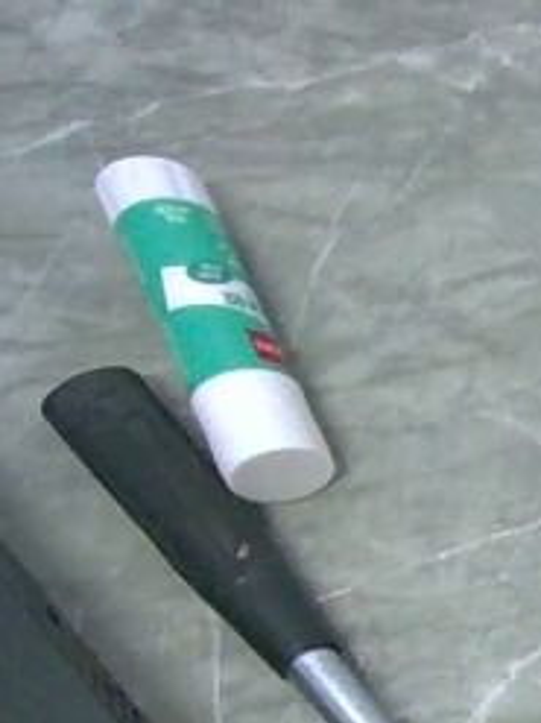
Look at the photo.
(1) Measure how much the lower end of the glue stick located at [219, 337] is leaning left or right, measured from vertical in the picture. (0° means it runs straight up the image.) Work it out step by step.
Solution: Ends: lower [291, 498]; upper [137, 156]
Result: right by 24°
